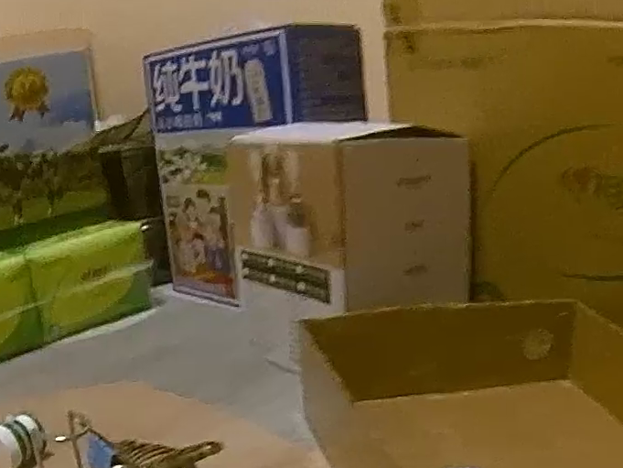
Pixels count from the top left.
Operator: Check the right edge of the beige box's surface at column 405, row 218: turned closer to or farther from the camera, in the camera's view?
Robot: Farther from the camera
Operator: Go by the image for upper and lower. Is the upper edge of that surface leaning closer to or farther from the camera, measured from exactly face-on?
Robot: Closer to the camera
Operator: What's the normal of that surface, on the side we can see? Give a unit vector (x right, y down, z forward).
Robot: [0.63, 0.10, -0.77]
